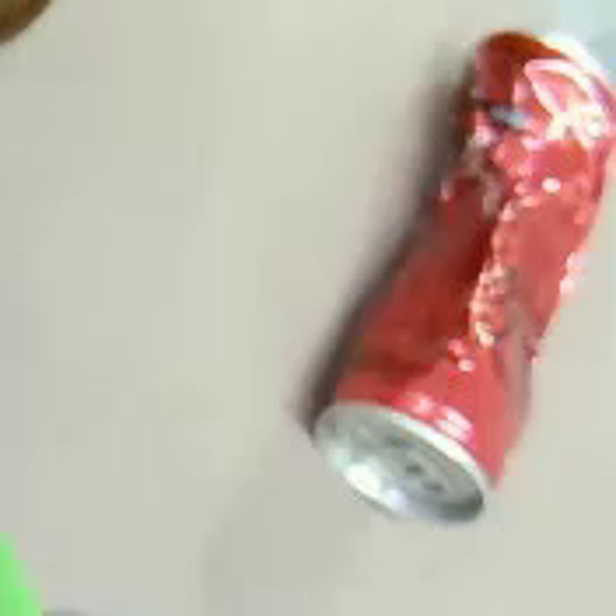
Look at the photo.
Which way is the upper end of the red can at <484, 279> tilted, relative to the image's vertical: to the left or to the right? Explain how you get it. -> Ends: upper <569, 45>; lower <378, 503>
Result: To the right.
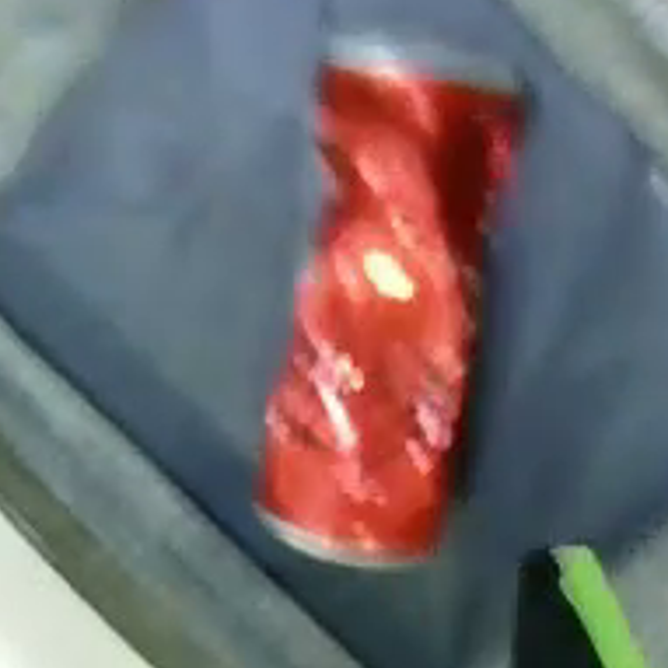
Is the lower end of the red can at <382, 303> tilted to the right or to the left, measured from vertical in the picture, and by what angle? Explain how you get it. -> Ends: lower <334, 559>; upper <423, 45>
Result: 10 deg to the left.
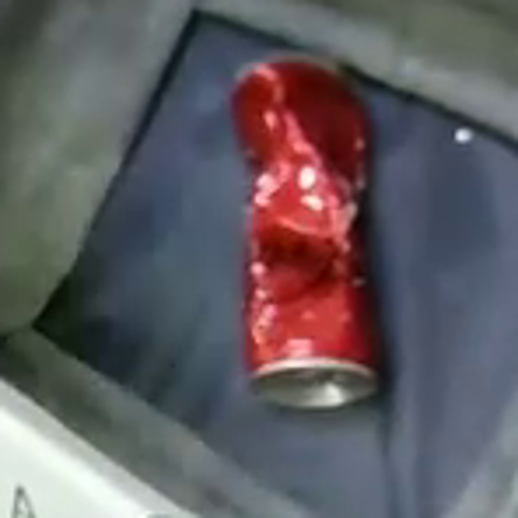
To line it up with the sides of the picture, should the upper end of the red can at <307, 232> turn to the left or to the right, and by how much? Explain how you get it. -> Ends: upper <296, 56>; lower <309, 407>
Result: Turn it 2 deg to the right.
